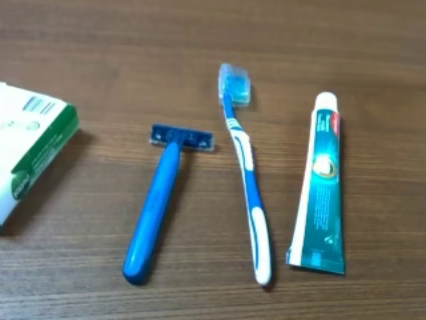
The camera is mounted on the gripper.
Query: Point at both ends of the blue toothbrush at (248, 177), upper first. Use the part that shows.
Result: (225, 64) and (269, 286)
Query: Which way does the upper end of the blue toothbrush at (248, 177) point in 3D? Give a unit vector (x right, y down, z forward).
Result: (-0.09, -0.71, 0.69)
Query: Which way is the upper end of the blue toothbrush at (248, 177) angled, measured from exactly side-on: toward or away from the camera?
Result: away from the camera
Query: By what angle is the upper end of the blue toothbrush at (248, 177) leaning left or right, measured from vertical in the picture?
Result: left by 11 degrees
